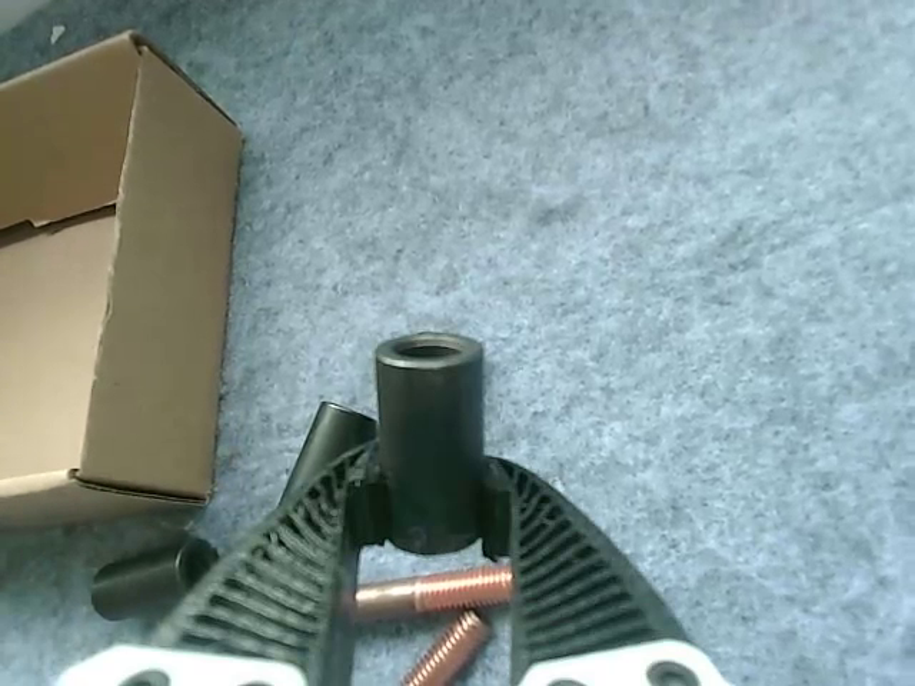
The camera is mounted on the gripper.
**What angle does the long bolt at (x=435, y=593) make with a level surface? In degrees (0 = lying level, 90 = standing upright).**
5 degrees

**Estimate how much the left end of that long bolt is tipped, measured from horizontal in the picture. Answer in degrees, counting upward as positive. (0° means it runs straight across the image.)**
-8

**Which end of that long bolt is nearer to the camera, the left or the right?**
right

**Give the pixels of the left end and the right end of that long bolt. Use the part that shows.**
(x=356, y=605) and (x=512, y=582)

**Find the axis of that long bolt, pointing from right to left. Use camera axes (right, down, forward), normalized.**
(-0.95, 0.21, 0.21)

